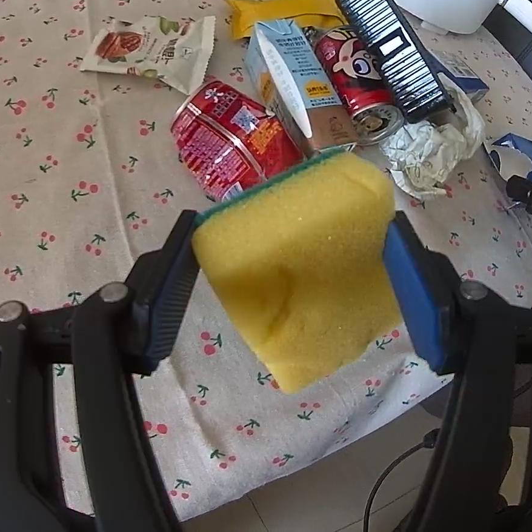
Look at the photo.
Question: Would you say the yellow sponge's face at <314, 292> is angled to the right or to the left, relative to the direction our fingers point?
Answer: to the right

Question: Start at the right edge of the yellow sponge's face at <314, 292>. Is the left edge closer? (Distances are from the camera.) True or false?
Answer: true

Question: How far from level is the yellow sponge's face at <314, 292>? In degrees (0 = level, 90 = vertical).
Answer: 50 deg

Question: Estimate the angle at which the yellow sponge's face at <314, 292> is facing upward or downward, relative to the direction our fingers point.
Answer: 0 deg

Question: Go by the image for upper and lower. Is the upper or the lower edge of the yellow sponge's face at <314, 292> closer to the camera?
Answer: the upper edge

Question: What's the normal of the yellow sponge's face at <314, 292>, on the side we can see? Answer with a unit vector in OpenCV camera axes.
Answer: [0.25, 0.58, -0.78]

